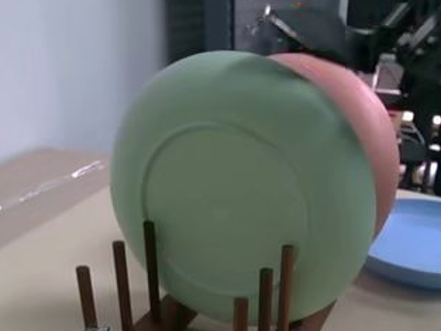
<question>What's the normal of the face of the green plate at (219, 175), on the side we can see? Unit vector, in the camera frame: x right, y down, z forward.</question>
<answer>[-0.42, 0.28, -0.86]</answer>
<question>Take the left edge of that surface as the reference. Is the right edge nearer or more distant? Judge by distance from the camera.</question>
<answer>nearer</answer>
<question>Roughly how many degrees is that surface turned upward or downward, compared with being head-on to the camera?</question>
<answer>19 deg downward</answer>
